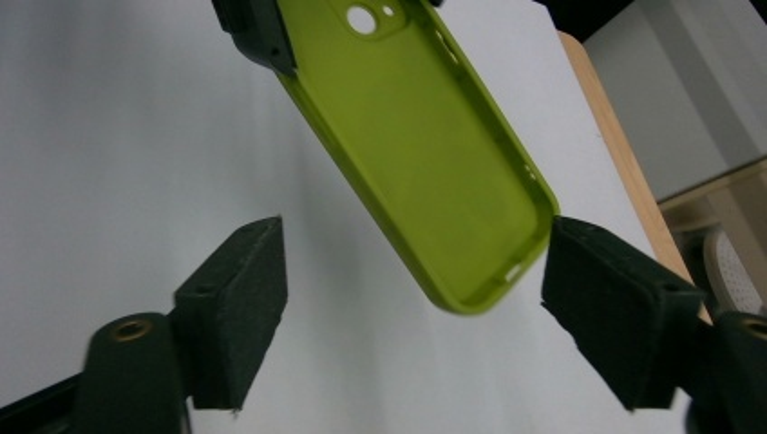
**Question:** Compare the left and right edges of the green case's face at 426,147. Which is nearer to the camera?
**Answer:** the left edge

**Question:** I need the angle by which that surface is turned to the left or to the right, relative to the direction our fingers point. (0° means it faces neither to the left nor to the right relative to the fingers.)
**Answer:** to the right by 25°

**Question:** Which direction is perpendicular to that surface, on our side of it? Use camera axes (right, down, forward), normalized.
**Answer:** x=0.38, y=-0.20, z=-0.90

